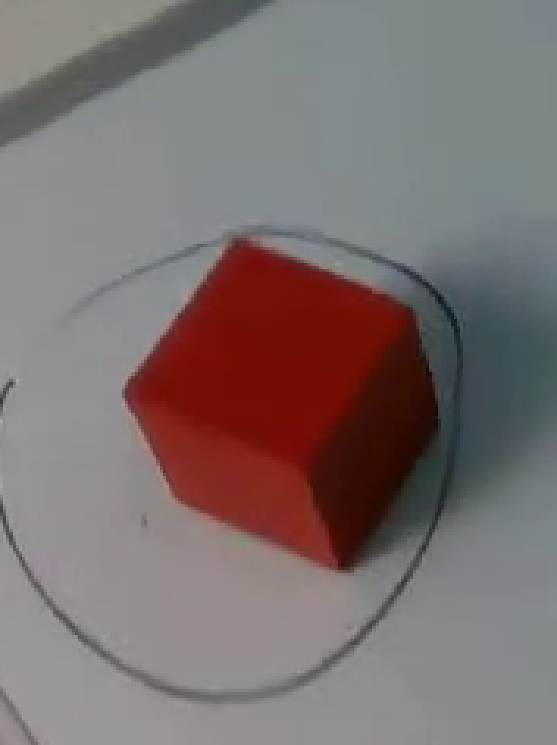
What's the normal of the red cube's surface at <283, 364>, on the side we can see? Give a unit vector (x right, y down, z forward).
(-0.19, -0.54, -0.82)

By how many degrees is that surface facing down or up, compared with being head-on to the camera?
up by 33 deg

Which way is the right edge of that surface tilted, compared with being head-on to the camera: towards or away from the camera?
towards

